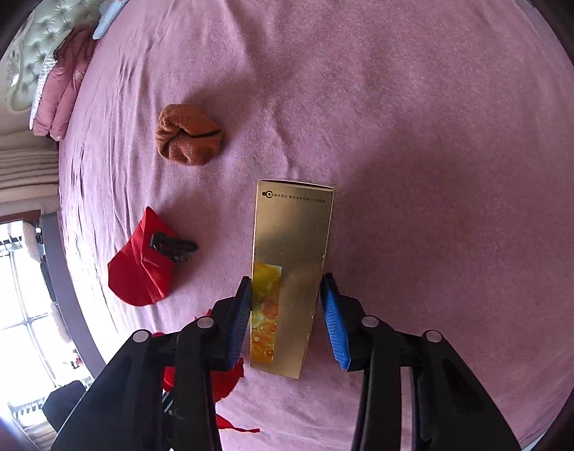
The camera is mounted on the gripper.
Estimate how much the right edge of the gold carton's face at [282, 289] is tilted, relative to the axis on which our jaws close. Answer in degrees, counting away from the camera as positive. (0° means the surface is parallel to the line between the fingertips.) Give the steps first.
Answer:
Normal (right, down, forward): [-0.18, 0.25, -0.95]
Line between the fingertips: [1.00, 0.00, 0.01]
Result: -11
